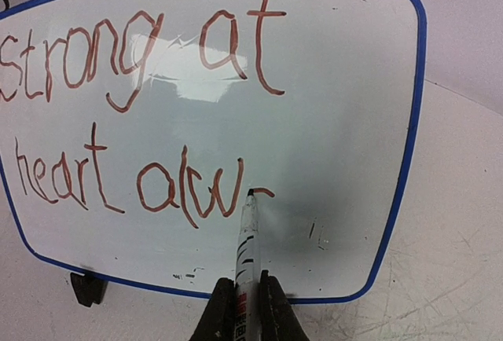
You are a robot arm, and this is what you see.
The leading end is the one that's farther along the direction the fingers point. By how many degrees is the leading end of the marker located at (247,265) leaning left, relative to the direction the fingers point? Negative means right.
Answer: -1
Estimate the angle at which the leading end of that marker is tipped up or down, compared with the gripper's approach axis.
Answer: 6 degrees down
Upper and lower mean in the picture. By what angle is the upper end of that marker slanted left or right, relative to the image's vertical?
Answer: 1 degree right
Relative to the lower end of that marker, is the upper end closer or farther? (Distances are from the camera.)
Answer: Farther
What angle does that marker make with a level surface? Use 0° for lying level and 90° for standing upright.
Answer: 30 degrees
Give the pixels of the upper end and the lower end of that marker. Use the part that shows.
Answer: (249,189) and (245,340)
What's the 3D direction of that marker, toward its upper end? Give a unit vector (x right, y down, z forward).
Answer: x=0.00, y=-0.40, z=0.92
